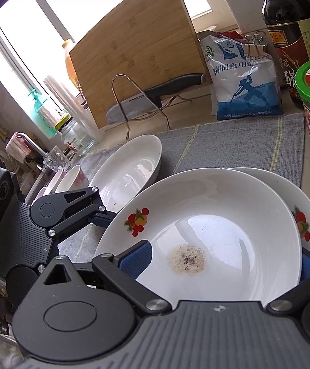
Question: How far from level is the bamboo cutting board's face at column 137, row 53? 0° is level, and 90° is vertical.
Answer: 70°

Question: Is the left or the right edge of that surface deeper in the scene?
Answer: left

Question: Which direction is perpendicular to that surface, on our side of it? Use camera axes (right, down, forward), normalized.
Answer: [-0.56, 0.56, -0.61]

